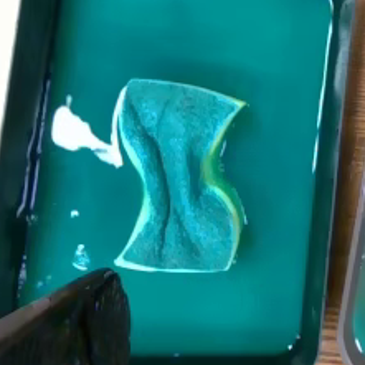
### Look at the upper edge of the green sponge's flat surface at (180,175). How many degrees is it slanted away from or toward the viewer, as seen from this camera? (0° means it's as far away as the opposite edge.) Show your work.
Normal (right, down, forward): (-0.11, 0.10, -0.99)
Result: Toward the viewer by 5°.

